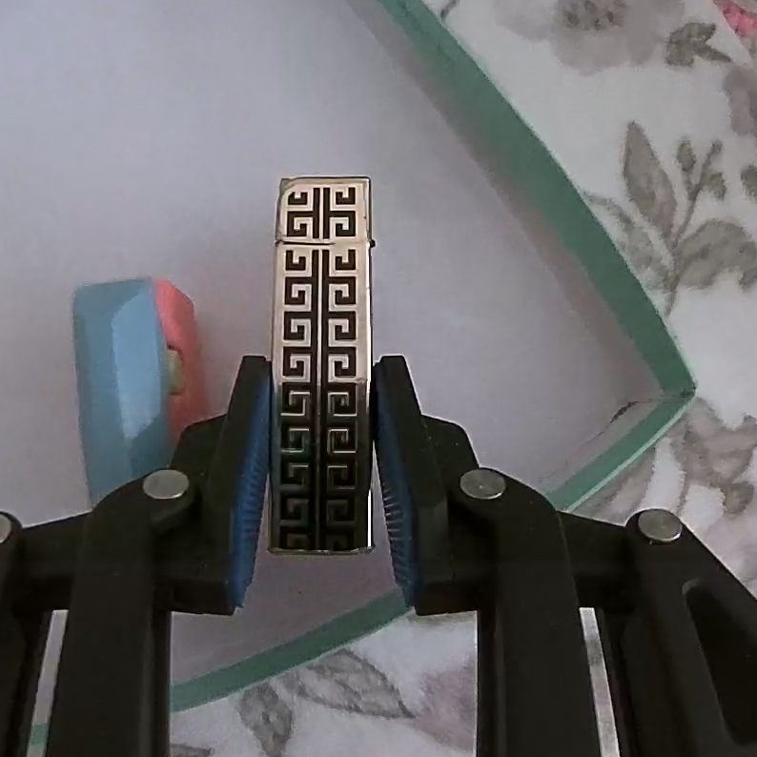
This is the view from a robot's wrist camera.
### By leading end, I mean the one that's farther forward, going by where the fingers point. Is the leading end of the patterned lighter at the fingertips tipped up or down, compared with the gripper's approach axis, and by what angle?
55° up

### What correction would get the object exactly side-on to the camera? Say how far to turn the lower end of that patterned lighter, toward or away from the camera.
turn it 7° away from the camera

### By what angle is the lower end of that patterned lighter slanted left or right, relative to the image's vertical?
0°

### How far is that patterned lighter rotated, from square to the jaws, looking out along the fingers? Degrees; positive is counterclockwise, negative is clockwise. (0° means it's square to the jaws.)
0

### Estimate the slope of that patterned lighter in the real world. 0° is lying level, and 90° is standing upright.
0°

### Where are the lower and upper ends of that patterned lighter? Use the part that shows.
(322, 555) and (321, 175)

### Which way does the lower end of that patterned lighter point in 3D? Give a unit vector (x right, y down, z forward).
x=0.02, y=1.00, z=-0.08

